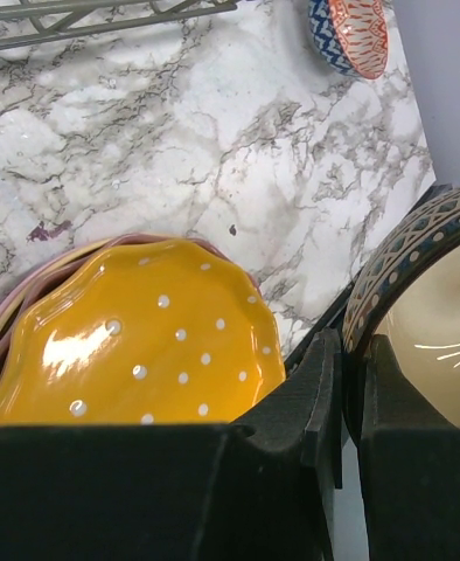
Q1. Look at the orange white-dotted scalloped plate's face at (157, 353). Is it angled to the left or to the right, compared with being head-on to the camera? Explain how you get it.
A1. Normal (right, down, forward): [0.69, -0.03, -0.73]
Result: right

